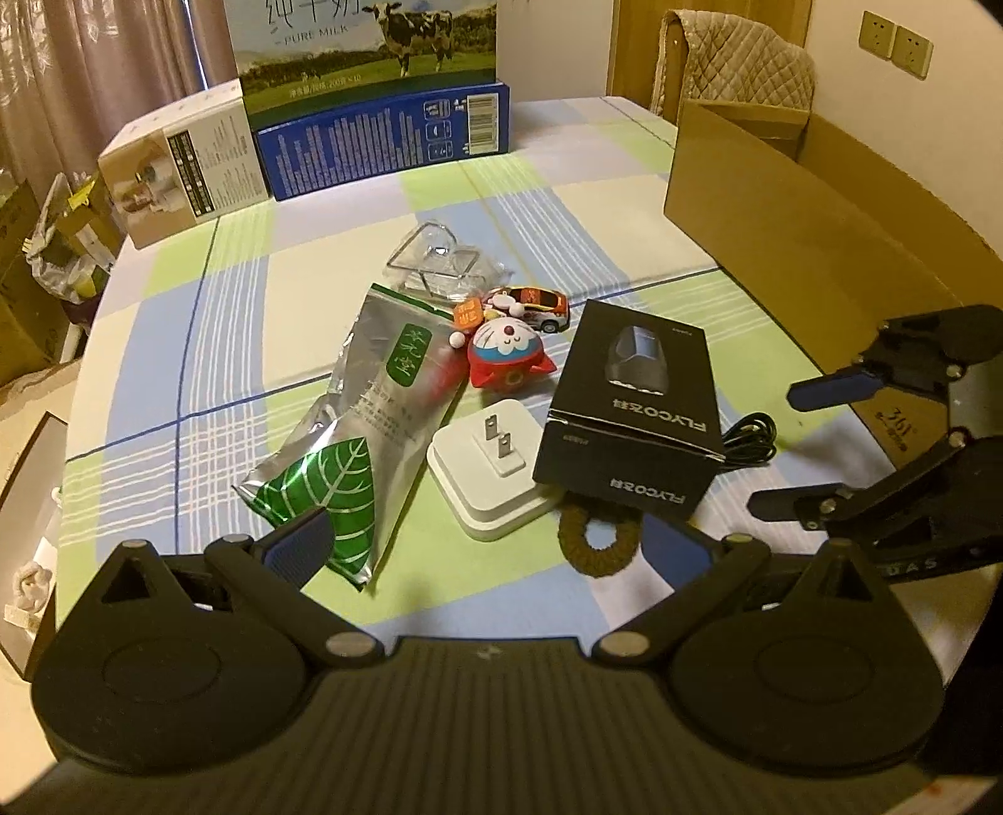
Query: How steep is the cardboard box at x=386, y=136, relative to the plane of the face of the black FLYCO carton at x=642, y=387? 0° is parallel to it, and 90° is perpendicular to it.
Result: 12 degrees
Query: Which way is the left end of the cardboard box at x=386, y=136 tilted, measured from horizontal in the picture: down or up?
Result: down
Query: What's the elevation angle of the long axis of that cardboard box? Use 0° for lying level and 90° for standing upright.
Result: 1 degree
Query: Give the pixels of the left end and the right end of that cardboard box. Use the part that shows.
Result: x=263, y=170 and x=512, y=115
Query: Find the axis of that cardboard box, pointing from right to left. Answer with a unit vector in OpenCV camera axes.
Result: x=-0.94, y=0.29, z=-0.19
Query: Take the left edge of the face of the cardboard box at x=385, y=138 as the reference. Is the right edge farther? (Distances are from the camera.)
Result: yes
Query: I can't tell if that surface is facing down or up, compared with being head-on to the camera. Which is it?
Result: down
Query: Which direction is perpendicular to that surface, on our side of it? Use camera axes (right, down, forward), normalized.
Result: x=0.35, y=0.76, z=-0.56
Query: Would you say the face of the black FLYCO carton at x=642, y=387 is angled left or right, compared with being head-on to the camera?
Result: right
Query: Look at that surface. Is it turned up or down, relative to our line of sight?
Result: up
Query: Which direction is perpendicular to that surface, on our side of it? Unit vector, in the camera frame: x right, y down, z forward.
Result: x=0.11, y=-0.77, z=-0.62
